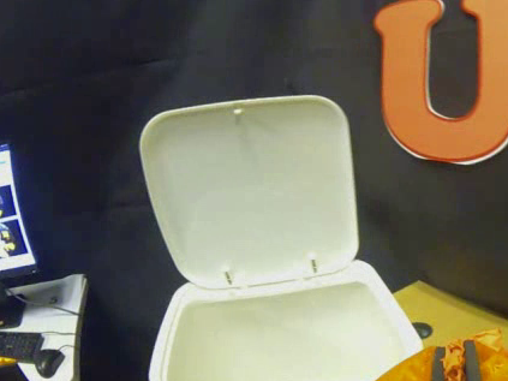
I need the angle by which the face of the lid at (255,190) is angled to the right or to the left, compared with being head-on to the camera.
0 deg
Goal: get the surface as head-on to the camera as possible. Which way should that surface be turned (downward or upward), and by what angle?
Turn it up by 20 deg
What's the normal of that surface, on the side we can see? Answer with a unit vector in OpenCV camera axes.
x=-0.01, y=0.35, z=-0.94
